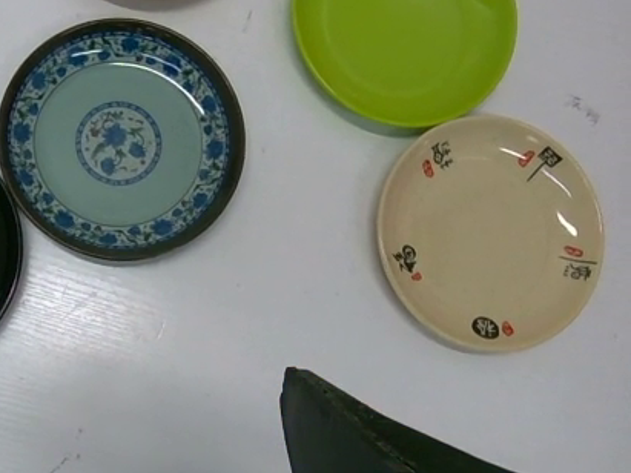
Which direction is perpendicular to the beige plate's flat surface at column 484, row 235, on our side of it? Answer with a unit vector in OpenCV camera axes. x=0.34, y=-0.19, z=-0.92
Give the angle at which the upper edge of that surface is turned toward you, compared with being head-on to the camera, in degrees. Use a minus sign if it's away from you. -12
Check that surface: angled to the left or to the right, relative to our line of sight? To the right.
